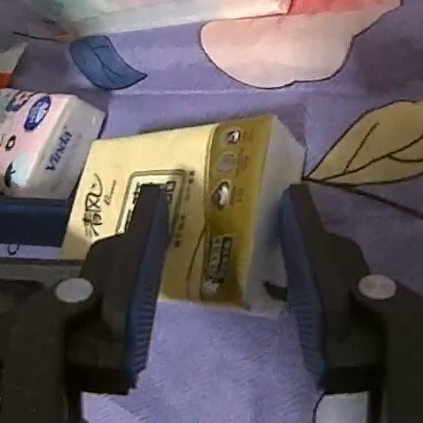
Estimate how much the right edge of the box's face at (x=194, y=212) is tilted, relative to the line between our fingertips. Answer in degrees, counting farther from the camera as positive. -33
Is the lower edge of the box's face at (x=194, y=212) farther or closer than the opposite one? closer
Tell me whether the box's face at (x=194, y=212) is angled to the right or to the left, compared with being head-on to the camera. left
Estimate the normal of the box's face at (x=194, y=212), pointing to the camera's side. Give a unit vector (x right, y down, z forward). x=-0.56, y=-0.21, z=-0.80
